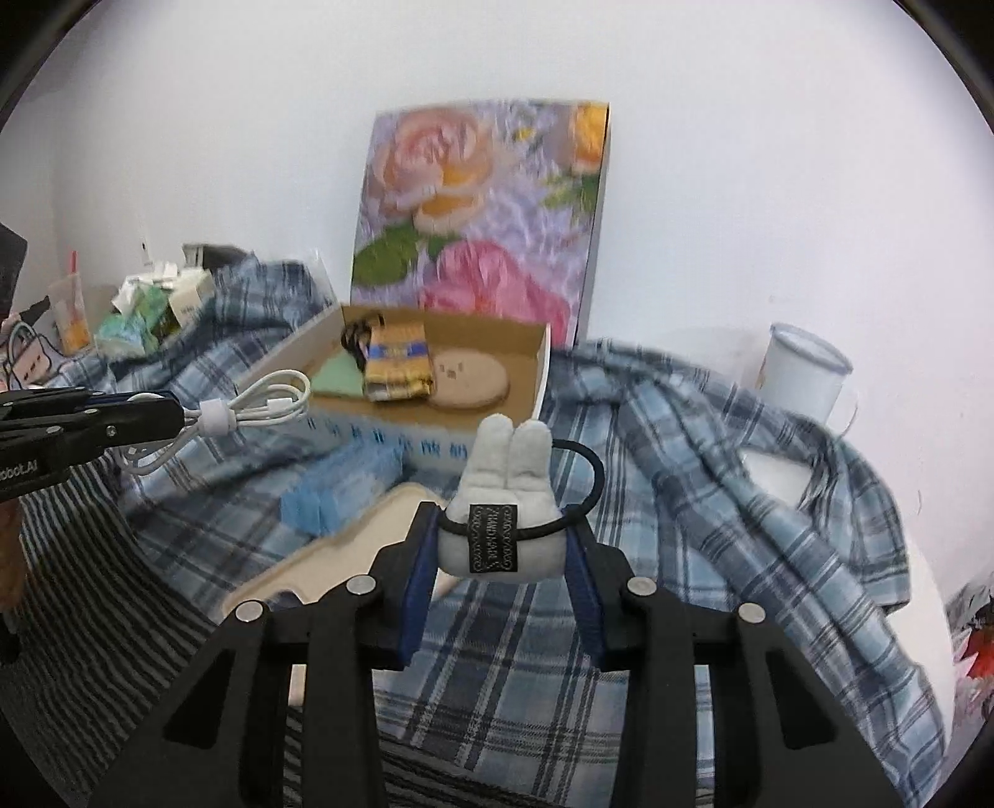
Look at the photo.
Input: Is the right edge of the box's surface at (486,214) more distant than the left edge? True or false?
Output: False.
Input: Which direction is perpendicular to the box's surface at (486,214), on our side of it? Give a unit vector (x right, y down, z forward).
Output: x=-0.33, y=0.28, z=-0.90
